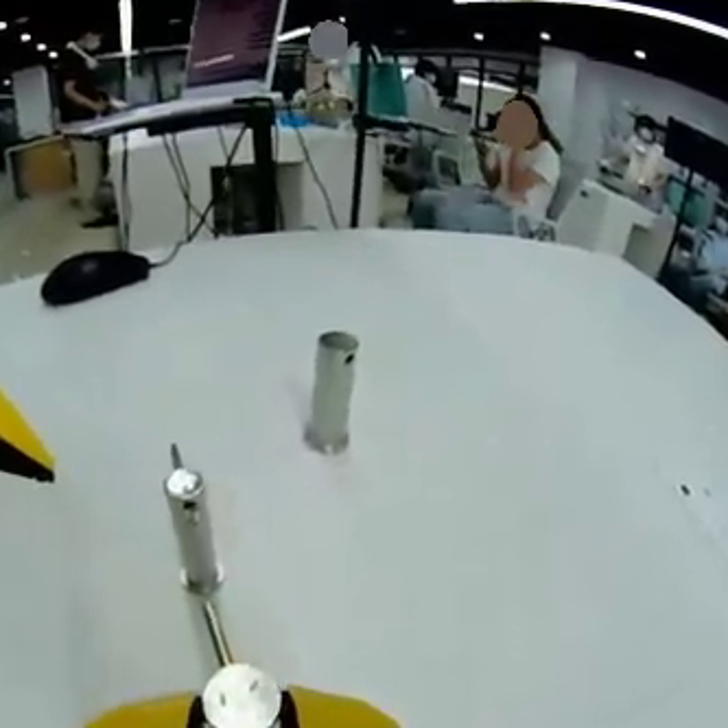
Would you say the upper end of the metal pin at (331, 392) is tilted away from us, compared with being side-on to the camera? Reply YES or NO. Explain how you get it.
Ends: upper (338, 331); lower (323, 453)
Axis, lower to upper (right, down, forward): [0.14, -0.84, -0.53]
Result: NO
